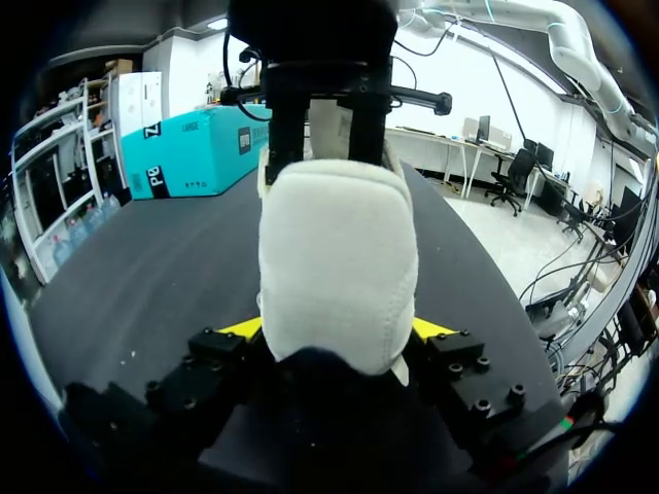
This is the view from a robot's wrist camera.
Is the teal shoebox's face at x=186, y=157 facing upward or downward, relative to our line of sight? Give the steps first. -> Normal (right, down, forward): x=-0.05, y=0.61, z=-0.79
Result: Down
